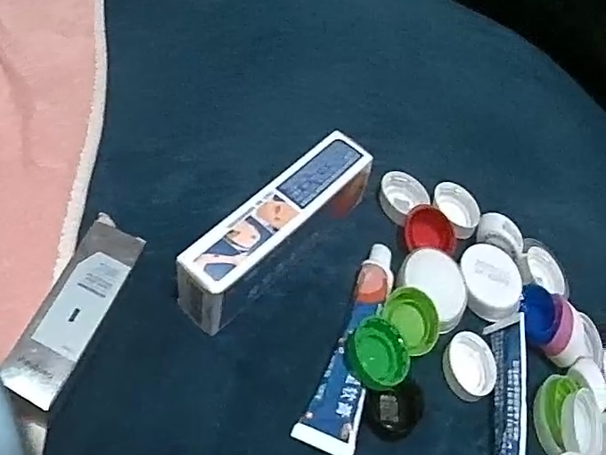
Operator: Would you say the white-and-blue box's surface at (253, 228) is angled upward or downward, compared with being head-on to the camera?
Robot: Up
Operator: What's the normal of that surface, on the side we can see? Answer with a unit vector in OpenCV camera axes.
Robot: [0.19, -0.62, -0.76]
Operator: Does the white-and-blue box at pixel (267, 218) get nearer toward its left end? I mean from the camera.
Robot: Yes
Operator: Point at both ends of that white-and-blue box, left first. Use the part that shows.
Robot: (178, 303) and (351, 134)
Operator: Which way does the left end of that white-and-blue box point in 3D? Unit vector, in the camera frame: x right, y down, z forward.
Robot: [-0.58, 0.56, -0.60]
